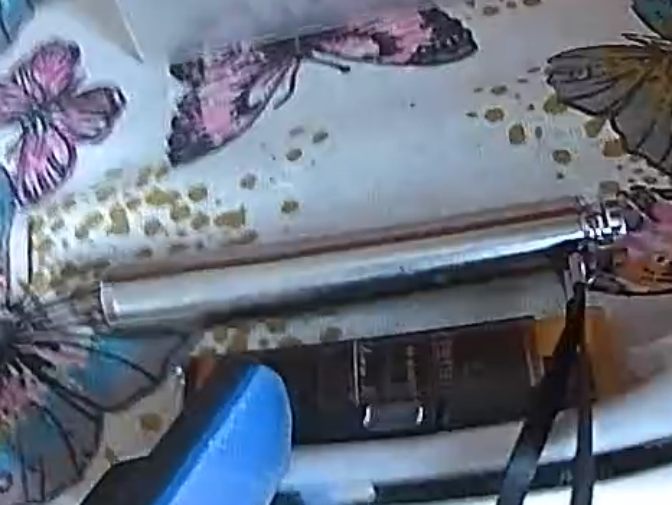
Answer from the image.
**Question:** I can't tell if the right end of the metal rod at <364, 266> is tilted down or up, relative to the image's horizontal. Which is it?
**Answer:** Up.

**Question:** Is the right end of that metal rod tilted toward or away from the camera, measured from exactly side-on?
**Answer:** Toward.

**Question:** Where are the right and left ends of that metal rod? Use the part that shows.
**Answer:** <634, 214> and <96, 311>

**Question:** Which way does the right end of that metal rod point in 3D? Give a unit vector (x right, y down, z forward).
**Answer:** (0.96, -0.18, -0.22)

